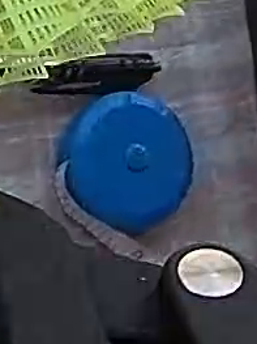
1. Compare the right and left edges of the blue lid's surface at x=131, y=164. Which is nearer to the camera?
Left
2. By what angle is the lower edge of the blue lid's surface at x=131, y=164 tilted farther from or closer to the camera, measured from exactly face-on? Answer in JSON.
{"direction": "closer", "degrees": 14}
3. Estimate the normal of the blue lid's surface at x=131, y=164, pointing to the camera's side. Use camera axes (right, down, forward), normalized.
(0.47, -0.21, -0.86)
